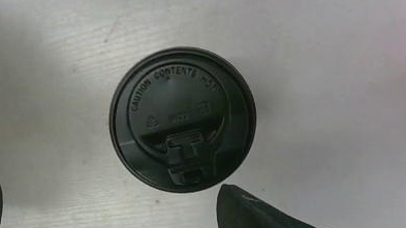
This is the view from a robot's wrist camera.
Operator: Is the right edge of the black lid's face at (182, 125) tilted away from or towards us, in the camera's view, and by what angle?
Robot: Away from us by 1 degree
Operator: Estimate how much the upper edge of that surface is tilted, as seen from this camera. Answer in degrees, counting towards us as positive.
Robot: 5
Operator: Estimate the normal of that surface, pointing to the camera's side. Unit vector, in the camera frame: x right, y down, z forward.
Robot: x=0.07, y=0.05, z=-1.00
